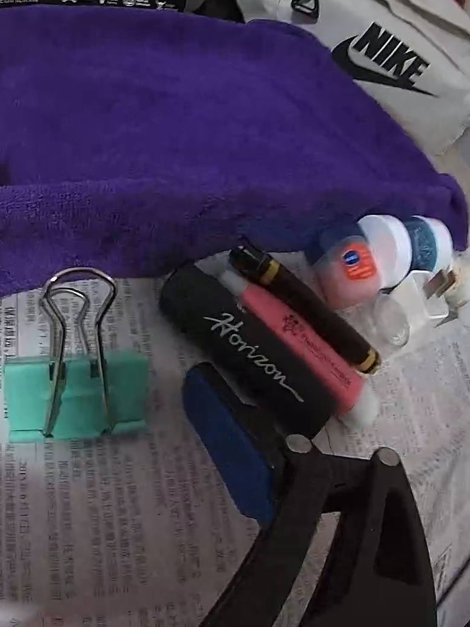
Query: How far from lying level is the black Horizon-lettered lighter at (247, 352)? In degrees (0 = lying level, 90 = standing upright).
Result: 0°
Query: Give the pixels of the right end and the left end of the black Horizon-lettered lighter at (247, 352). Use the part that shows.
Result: (324, 425) and (166, 280)
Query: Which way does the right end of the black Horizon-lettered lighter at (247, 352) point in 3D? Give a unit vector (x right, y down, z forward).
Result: x=0.77, y=0.64, z=0.02
